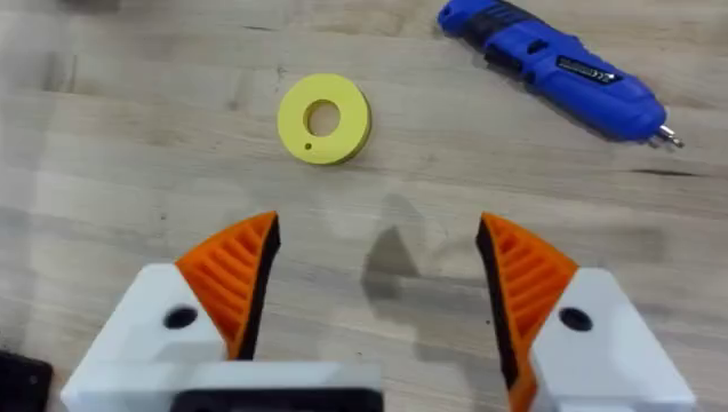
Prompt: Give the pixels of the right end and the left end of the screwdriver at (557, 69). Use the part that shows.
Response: (685, 143) and (444, 4)

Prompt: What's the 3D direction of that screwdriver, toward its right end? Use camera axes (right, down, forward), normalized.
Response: x=0.77, y=0.59, z=-0.25

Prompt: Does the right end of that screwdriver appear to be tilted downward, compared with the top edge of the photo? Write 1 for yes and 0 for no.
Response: 1

